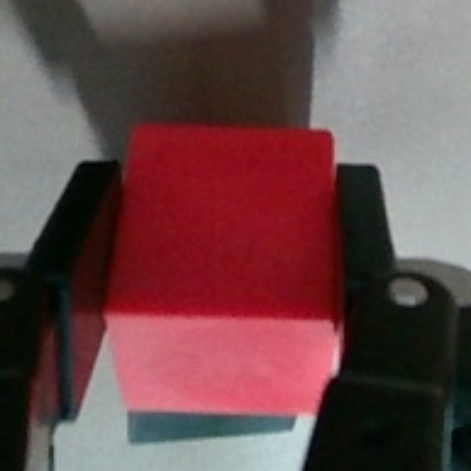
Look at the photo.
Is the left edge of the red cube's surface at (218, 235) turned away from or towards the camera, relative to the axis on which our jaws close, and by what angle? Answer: 2° towards.
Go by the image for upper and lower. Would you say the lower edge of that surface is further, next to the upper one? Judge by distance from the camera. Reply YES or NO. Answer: NO
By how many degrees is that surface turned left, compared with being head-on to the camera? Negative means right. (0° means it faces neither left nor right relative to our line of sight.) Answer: 3
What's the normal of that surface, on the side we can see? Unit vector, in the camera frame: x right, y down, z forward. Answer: x=-0.03, y=-0.47, z=-0.88
